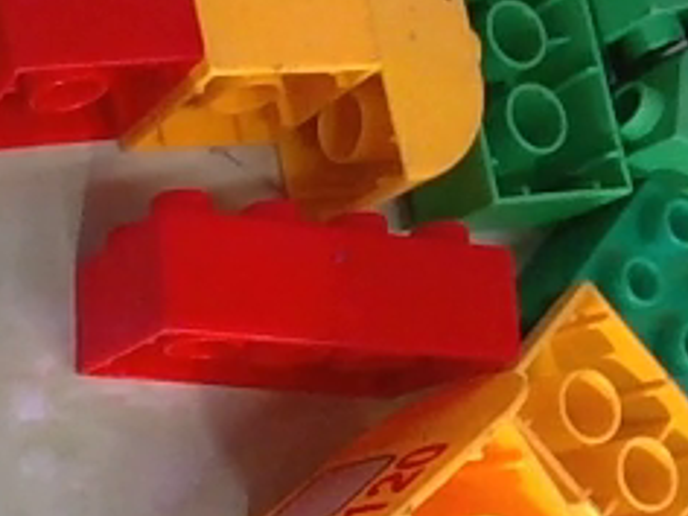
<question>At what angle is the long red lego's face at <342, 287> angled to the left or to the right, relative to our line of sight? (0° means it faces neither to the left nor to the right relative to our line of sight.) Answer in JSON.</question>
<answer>{"direction": "right", "degrees": 37}</answer>
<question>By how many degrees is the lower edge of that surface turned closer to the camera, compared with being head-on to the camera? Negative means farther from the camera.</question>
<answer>18</answer>
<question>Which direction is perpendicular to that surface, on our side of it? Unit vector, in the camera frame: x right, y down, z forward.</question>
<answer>(0.58, -0.27, -0.77)</answer>
